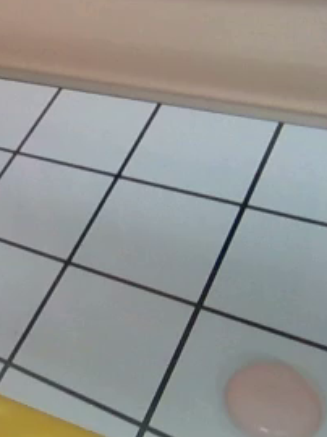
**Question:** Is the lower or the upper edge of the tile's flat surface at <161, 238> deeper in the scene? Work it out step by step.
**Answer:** Normal (right, down, forward): [-0.02, -0.64, -0.77]
Result: Upper

